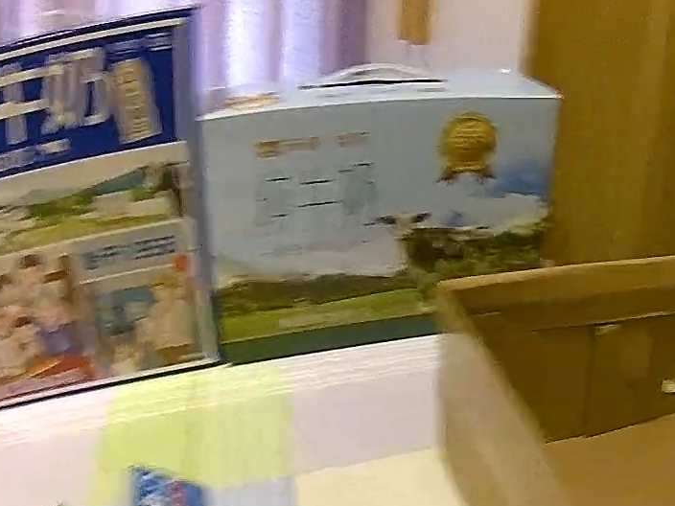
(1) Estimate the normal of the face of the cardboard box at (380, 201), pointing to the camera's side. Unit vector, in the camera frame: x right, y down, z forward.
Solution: x=0.12, y=0.36, z=-0.93
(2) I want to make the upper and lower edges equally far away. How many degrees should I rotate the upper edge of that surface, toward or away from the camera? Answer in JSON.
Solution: {"turn": "away", "degrees": 18}
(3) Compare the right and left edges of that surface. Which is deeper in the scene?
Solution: Right
